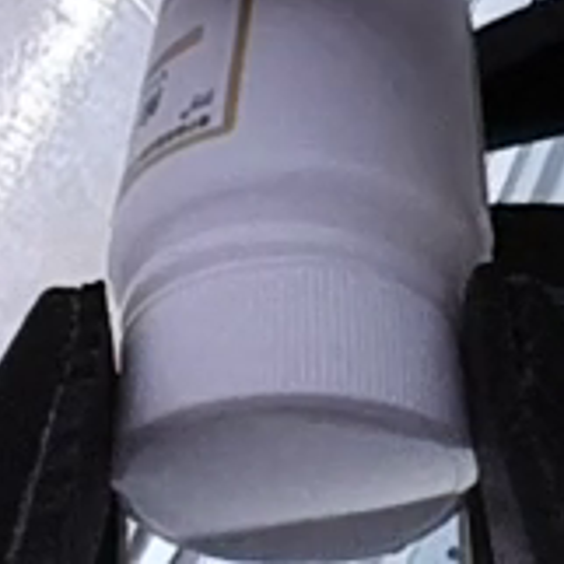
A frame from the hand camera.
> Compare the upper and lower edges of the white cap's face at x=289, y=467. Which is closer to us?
upper
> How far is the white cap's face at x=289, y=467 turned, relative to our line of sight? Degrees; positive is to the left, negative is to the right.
-3
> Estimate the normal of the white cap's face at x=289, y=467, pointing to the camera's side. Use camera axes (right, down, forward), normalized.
(0.03, 0.71, -0.71)
